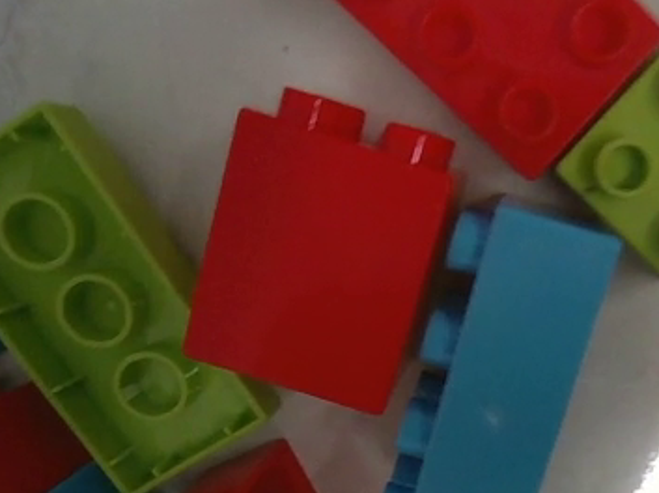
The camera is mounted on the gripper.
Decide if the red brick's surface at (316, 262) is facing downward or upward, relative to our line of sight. down
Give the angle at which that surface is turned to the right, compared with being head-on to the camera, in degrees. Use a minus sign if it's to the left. -14
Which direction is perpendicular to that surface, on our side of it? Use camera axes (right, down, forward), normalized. [-0.22, 0.12, -0.97]
